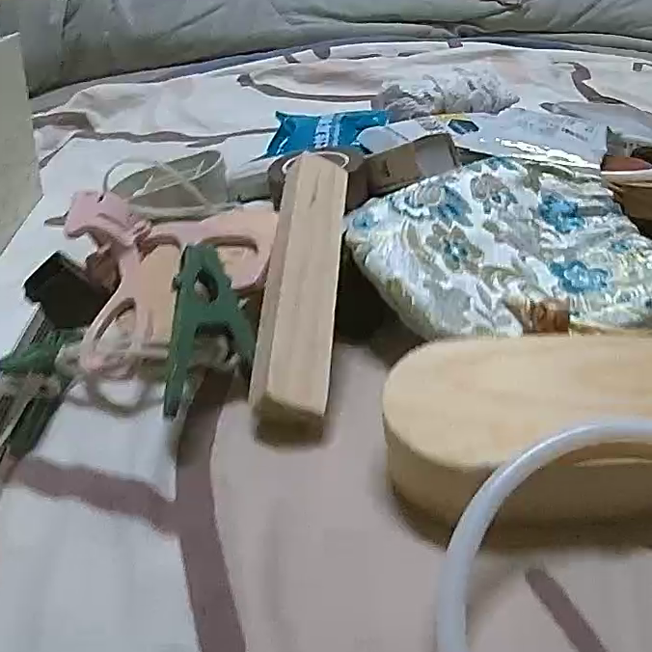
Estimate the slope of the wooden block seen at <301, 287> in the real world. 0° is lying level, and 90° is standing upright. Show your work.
Ends: upper <319, 155>; lower <287, 421>
Axis, lower to upper (right, down, forward): (0.06, -0.82, 0.57)
Up: (-0.11, -0.80, -0.59)
Result: 19 deg.

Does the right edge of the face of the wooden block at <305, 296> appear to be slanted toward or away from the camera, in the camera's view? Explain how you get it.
Normal (right, down, forward): (0.39, -0.50, -0.77)
Result: Away from the camera.

